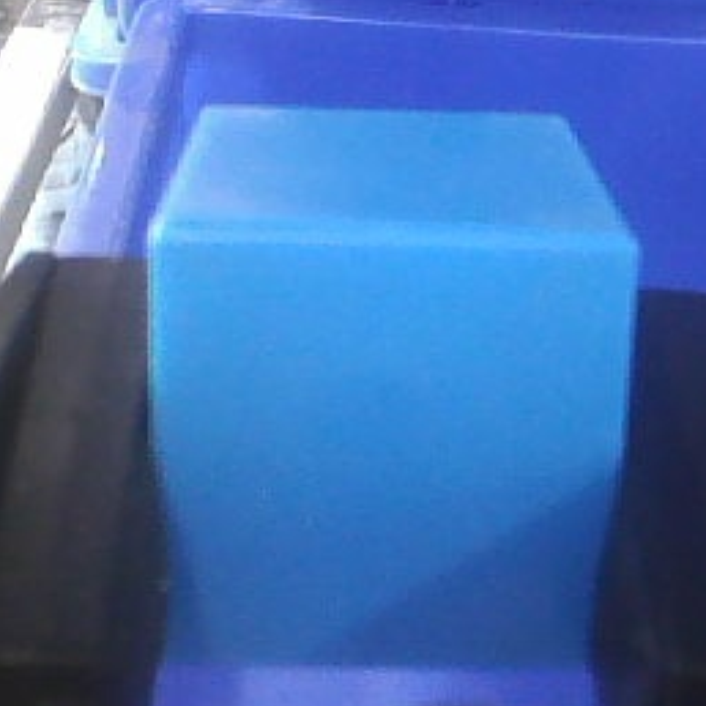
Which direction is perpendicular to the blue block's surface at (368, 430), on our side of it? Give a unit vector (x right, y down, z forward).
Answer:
x=-0.03, y=0.52, z=-0.85
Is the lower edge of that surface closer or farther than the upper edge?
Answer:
farther
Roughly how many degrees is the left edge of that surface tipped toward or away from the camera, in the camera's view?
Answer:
1 degree away from the camera
